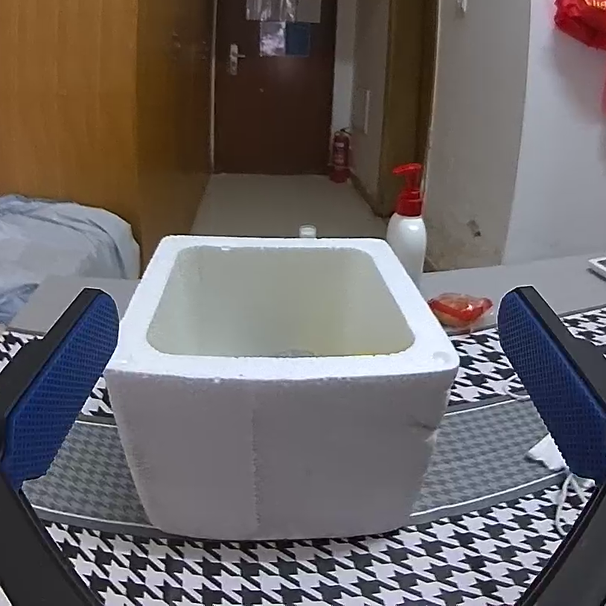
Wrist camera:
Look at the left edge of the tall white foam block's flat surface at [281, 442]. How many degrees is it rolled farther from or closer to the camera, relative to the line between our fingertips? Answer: 5 degrees closer to the camera.
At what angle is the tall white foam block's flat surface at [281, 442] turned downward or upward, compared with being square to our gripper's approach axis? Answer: 3 degrees upward.
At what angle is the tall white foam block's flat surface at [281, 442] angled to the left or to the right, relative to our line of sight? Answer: 5 degrees to the right.
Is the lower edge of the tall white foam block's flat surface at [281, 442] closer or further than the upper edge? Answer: Further.
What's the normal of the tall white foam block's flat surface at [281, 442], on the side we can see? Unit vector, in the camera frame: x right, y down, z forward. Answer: [0.10, 0.51, -0.86]
